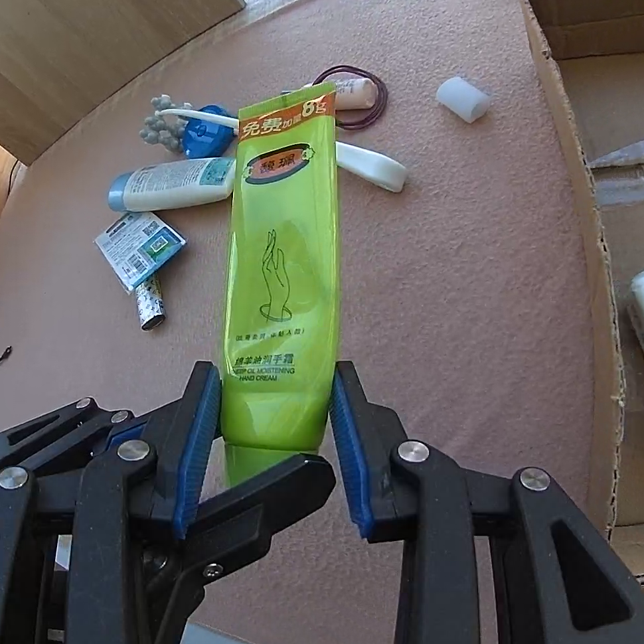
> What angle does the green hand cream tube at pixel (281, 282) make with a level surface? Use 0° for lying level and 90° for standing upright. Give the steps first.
Ends: upper (290, 75); lower (270, 488)
Axis, lower to upper (right, down, forward): (0.02, -0.98, 0.17)
Up: (-0.46, -0.21, -0.86)
Result: 3 deg.
